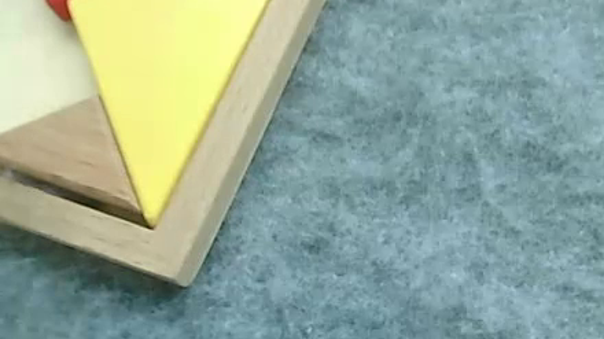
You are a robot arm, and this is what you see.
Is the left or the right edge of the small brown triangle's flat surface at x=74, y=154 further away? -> left
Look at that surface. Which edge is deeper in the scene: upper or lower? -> upper
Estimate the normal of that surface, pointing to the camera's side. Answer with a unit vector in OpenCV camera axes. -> x=-0.22, y=-0.40, z=-0.89
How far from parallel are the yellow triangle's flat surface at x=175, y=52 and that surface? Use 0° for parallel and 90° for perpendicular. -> 1 degree
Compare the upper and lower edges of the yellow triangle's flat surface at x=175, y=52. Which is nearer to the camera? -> lower
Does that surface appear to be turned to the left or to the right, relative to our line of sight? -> left
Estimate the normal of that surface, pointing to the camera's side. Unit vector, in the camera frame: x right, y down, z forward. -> x=-0.20, y=-0.39, z=-0.90
